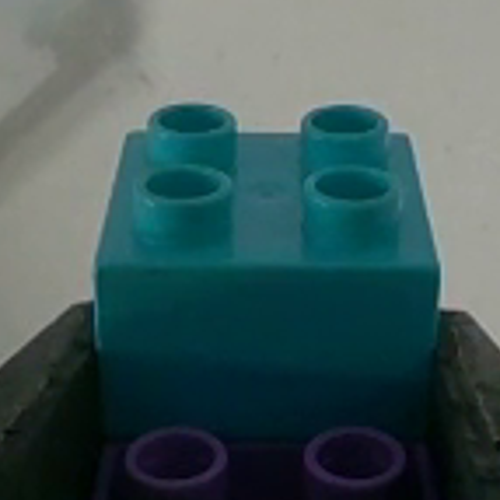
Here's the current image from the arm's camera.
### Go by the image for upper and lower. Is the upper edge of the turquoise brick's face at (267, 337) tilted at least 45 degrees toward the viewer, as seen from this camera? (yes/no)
no

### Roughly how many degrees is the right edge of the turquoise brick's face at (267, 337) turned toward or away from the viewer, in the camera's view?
3 degrees toward

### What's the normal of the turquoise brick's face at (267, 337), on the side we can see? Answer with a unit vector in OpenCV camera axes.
(-0.05, 0.44, -0.90)

